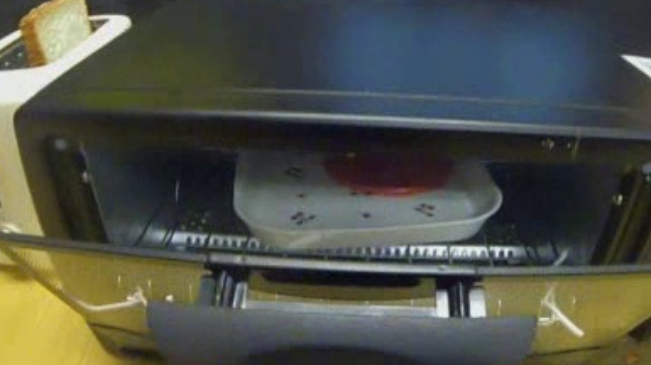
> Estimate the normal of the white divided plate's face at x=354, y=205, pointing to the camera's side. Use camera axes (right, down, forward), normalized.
(-0.02, -0.77, -0.63)
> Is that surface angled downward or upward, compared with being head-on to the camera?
Up
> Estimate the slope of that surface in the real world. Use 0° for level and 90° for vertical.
4°
